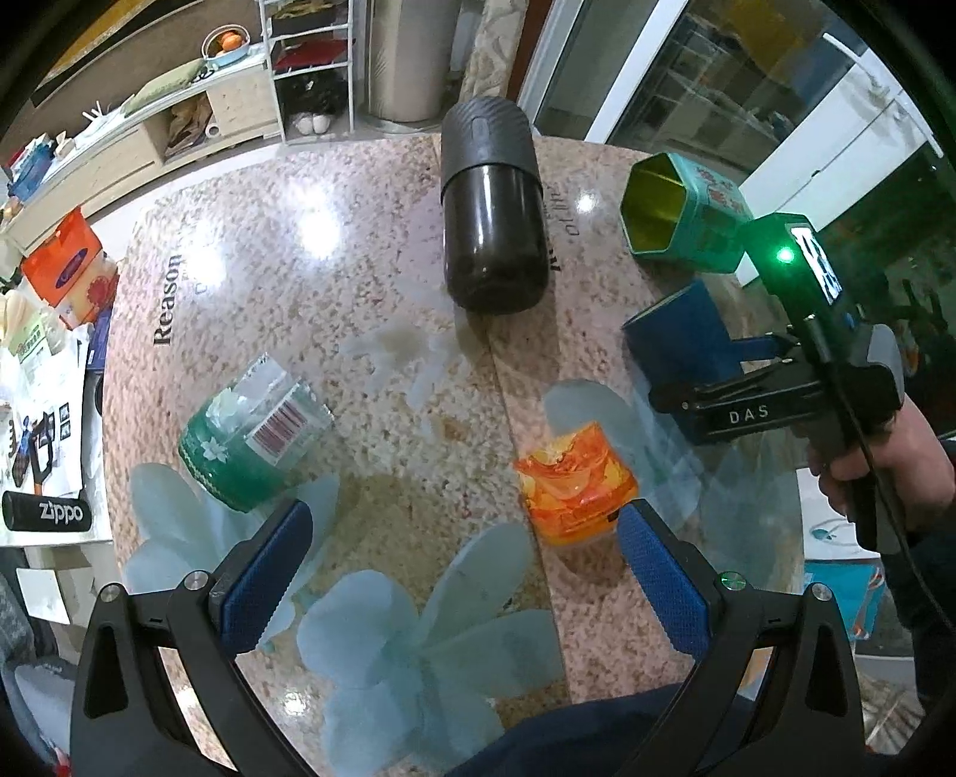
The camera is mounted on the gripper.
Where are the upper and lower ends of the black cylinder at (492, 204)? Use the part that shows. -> (481, 96) and (501, 315)
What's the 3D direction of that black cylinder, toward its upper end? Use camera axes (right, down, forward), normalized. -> [-0.05, -0.99, 0.12]
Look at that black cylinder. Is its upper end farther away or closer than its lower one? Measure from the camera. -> Farther away
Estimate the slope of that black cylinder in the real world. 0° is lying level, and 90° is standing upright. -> 8 degrees
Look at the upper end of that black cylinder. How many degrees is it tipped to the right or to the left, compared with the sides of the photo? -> 5 degrees left
